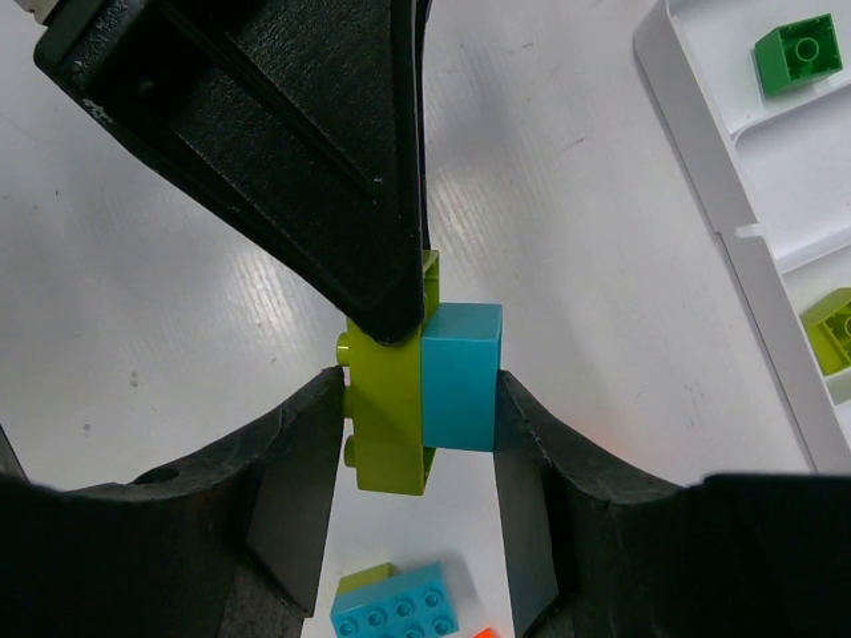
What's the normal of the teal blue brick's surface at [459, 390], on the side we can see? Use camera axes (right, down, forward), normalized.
[-0.17, 0.25, -0.95]

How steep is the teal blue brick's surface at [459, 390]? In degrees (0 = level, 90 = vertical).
16 degrees.

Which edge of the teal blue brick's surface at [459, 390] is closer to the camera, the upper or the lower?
The upper edge.

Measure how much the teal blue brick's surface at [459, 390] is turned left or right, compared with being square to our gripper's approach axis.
Left by 10 degrees.

